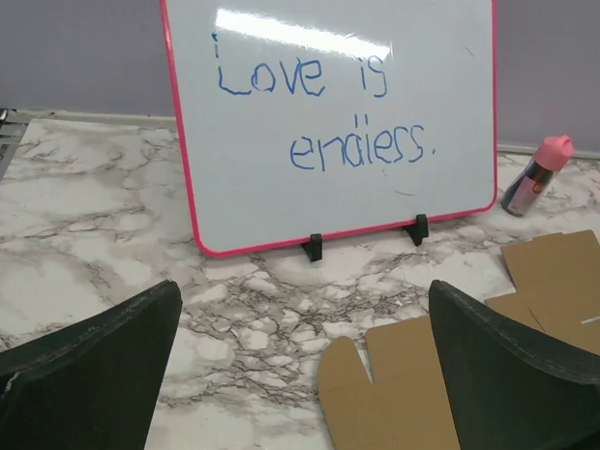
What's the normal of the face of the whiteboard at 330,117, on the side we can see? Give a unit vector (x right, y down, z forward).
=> x=0.33, y=0.13, z=-0.93
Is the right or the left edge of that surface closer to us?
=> The left edge
